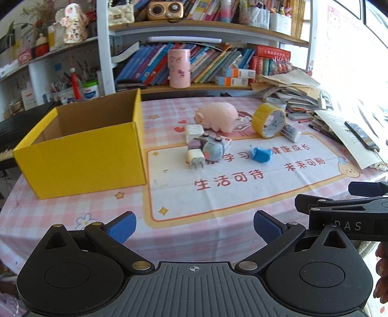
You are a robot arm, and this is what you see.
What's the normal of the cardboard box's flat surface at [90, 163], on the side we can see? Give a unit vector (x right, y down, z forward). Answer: (0.24, 0.58, -0.78)
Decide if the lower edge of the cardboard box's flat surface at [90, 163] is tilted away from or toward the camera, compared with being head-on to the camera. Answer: away
